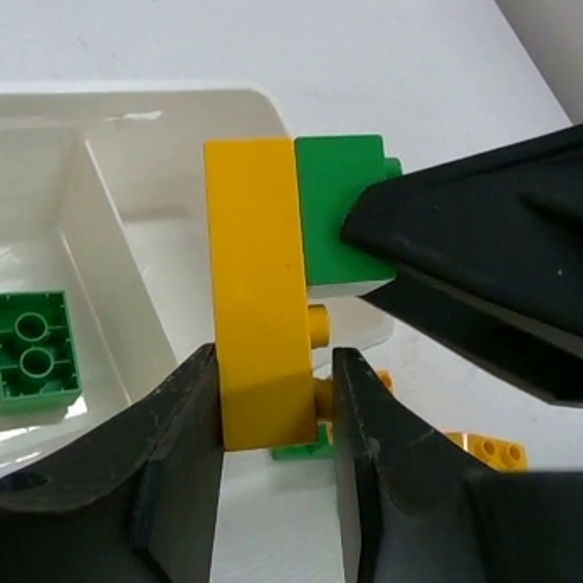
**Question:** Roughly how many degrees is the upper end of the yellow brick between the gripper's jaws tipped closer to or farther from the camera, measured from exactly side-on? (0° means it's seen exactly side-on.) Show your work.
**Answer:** Ends: upper (246, 139); lower (270, 447)
Axis, lower to upper (right, down, forward): (-0.09, -0.98, 0.18)
Result: farther from the camera by 11°

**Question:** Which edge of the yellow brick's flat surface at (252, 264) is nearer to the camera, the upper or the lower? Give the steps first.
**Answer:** Normal (right, down, forward): (0.10, -0.20, -0.98)
Result: the lower edge

